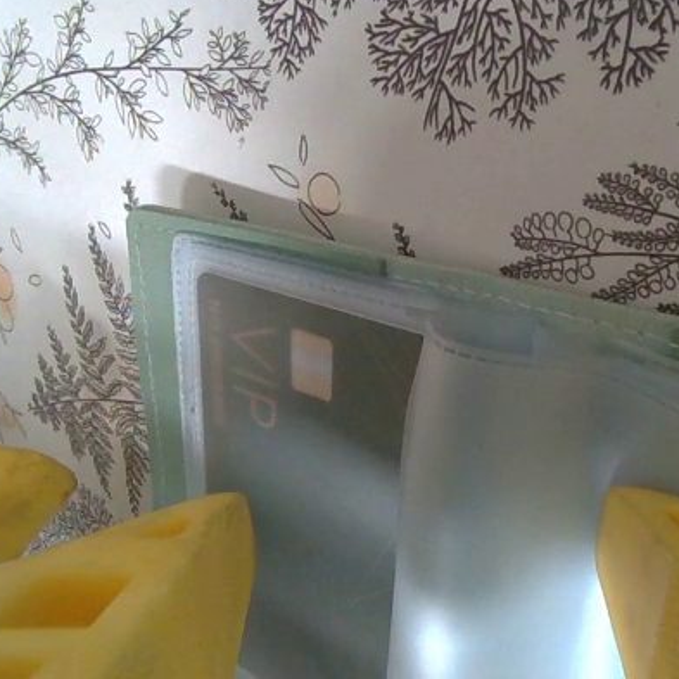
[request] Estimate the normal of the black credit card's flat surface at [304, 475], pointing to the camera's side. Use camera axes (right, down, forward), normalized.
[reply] (-0.61, 0.32, -0.72)
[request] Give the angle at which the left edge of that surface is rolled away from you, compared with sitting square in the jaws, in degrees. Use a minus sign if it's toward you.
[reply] 32
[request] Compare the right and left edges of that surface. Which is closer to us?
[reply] right
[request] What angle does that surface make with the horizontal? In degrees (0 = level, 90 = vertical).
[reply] 3 deg
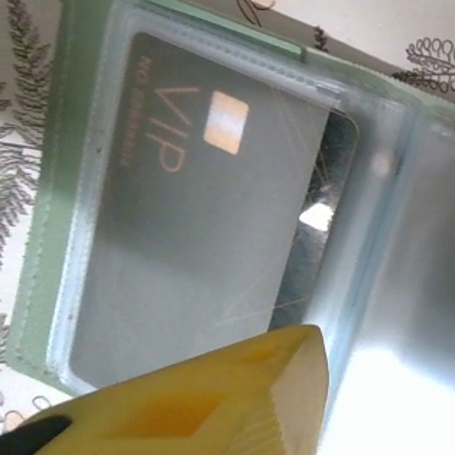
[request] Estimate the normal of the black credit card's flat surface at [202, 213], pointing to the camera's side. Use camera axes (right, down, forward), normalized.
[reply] (-0.62, 0.29, -0.73)
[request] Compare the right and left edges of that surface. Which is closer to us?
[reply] right
